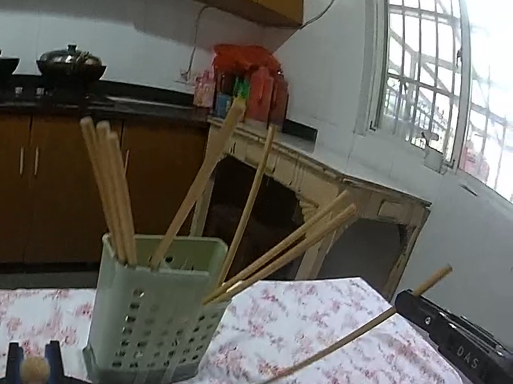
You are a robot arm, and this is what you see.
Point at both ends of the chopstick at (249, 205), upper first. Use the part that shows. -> (273, 125) and (219, 283)
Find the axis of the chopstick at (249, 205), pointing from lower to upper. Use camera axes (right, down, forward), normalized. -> (0.34, -0.92, 0.18)
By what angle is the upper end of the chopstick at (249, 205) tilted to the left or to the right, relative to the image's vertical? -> right by 19 deg
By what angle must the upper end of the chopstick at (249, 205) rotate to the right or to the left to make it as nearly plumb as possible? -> turn it left by 3 deg
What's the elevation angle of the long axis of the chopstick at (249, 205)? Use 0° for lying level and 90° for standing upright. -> 67 deg
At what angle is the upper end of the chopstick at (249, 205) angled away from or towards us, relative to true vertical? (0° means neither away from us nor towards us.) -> away by 23 deg
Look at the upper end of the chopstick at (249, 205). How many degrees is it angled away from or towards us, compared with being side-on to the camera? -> away by 9 deg
